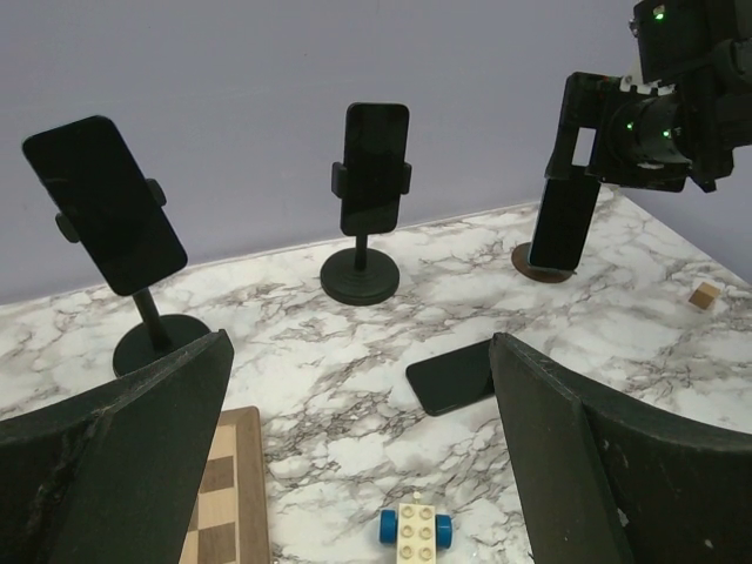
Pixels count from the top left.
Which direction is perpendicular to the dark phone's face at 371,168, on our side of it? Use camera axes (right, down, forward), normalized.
x=0.35, y=0.52, z=-0.78
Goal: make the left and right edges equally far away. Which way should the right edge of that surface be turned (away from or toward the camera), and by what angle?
Turn it 21° toward the camera
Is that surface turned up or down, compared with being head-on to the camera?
Down
